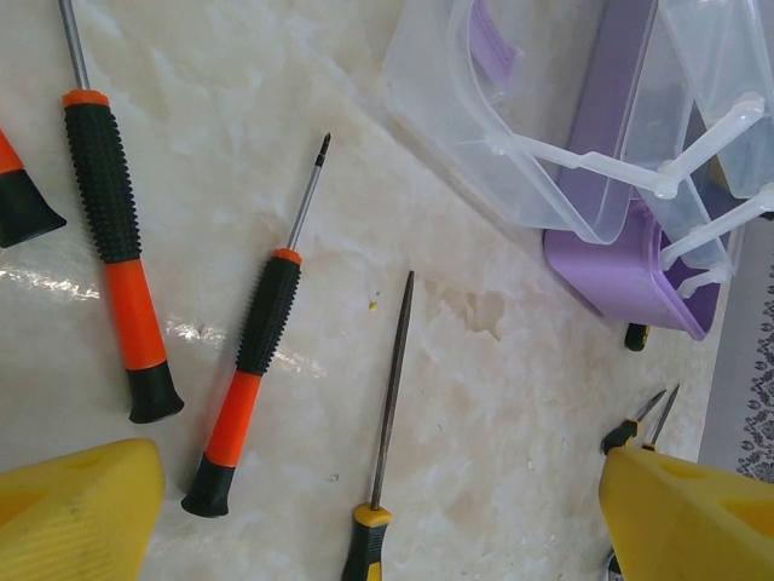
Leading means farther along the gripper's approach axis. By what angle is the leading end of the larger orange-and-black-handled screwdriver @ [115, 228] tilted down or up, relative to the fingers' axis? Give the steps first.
Ends: upper [63, 0]; lower [158, 419]
Axis, lower to upper (right, down, forward): x=-0.12, y=-0.98, z=-0.18
Fingers: x=-0.01, y=-0.43, z=0.90
Result: Up by 75 degrees
